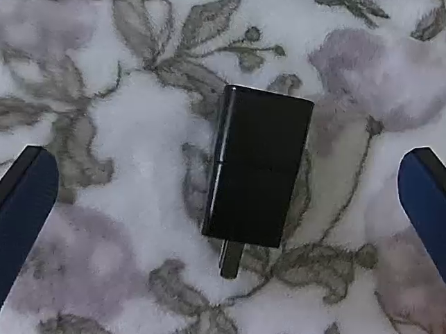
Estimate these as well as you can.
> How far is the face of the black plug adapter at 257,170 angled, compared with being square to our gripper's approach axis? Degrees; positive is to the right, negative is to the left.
6
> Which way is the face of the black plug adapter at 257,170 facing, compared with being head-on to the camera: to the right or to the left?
to the right
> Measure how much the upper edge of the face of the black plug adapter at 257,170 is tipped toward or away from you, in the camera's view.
4 degrees toward me
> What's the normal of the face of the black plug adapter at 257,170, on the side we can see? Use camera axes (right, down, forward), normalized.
[0.10, 0.05, -0.99]
